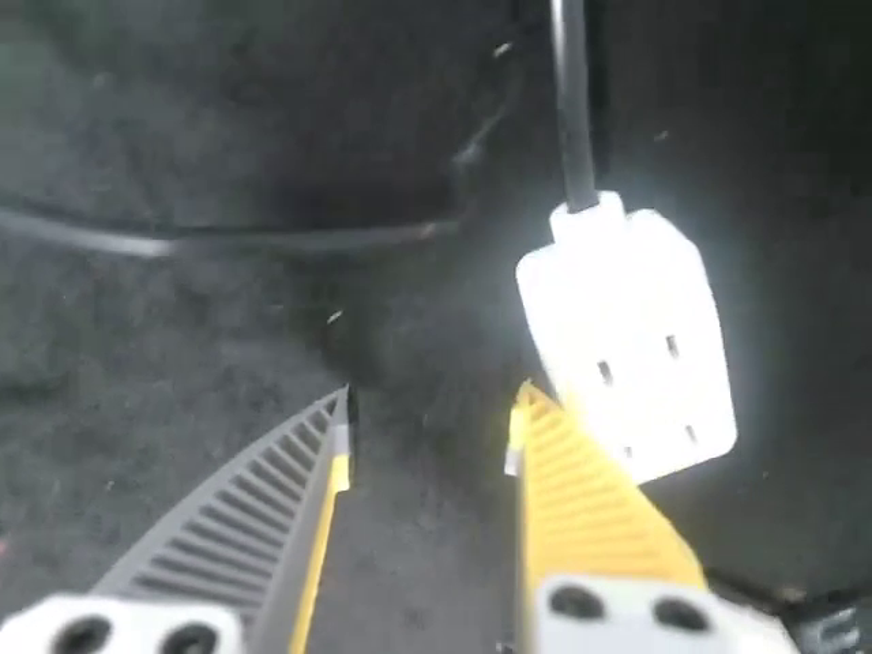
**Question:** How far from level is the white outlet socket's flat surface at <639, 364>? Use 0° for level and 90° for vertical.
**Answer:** 2 degrees.

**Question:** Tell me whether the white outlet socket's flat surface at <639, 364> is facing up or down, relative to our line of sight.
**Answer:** Down.

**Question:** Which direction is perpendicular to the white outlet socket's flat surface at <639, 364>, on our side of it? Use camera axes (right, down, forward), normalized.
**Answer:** x=0.06, y=0.46, z=-0.89

